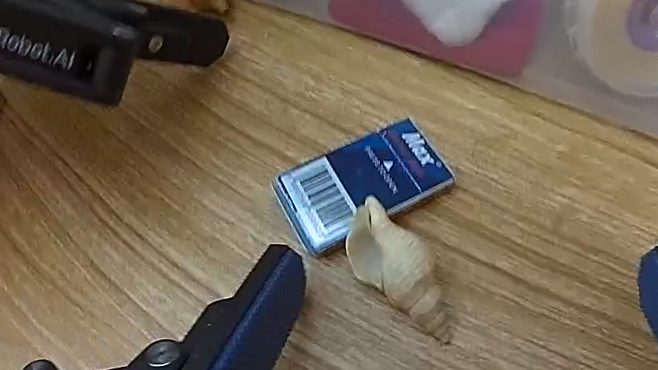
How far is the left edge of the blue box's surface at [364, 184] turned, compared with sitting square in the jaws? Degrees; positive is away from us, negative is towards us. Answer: -9
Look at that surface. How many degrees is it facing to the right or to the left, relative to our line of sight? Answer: To the left by 2 degrees.
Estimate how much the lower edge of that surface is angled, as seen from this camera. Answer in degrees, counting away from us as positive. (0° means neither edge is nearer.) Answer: -30
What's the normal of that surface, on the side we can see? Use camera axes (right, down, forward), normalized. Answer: [-0.09, -0.50, -0.86]
